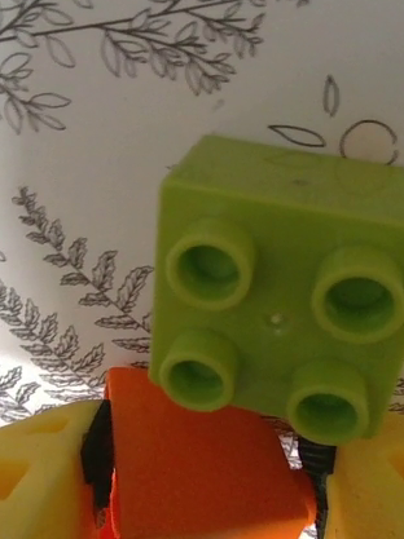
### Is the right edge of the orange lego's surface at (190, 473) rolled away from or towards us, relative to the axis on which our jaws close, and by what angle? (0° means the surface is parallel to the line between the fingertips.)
away by 13°

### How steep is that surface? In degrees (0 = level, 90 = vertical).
81°

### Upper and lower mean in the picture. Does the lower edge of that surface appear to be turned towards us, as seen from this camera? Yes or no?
yes

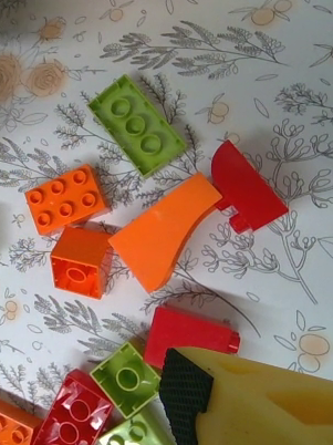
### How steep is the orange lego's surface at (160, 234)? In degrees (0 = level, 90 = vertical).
1°

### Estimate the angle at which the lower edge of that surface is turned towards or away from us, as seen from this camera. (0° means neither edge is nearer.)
towards by 3°

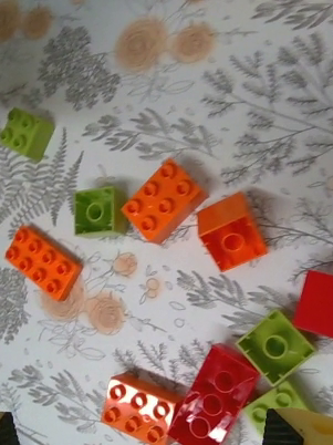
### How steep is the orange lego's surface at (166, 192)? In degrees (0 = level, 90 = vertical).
2°

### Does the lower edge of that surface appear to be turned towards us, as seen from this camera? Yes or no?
yes

